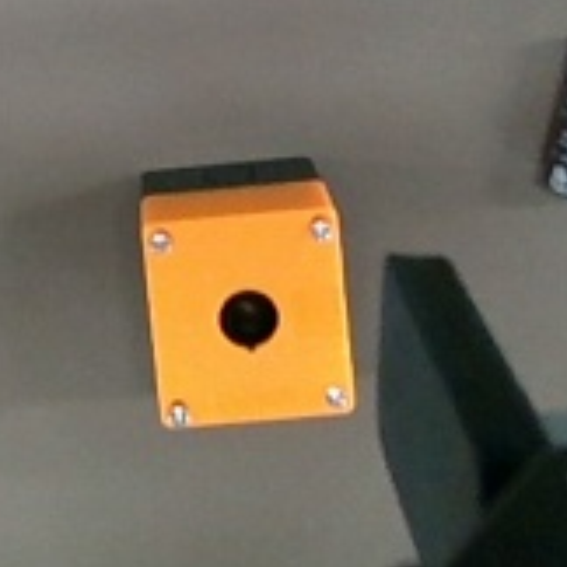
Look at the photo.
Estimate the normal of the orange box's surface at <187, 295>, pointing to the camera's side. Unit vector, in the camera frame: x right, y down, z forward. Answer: x=0.08, y=0.36, z=-0.93
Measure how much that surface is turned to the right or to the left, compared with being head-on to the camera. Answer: 1 degree right
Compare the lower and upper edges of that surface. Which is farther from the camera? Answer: Lower
